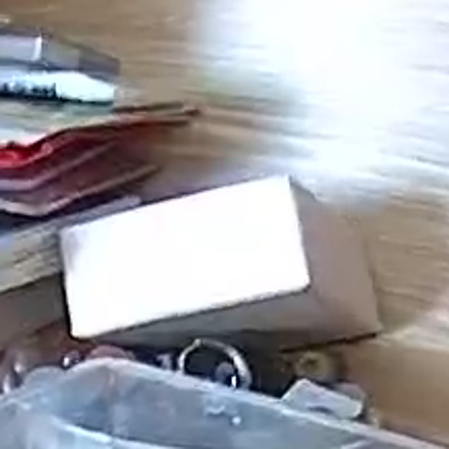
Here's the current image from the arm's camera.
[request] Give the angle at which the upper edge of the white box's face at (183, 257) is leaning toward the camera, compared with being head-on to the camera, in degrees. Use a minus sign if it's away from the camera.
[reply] -7
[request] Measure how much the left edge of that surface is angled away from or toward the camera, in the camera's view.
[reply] 23° away.
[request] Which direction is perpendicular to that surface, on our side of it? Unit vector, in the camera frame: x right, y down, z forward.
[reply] x=-0.37, y=-0.15, z=-0.92
